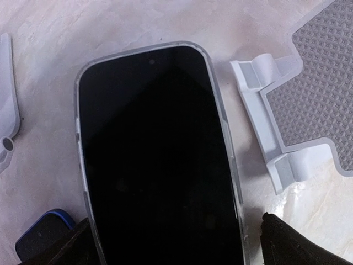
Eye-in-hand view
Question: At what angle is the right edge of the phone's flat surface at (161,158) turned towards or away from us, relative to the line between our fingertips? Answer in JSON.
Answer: {"direction": "towards", "degrees": 1}

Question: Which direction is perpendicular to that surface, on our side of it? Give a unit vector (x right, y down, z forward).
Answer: (-0.03, -0.12, -0.99)

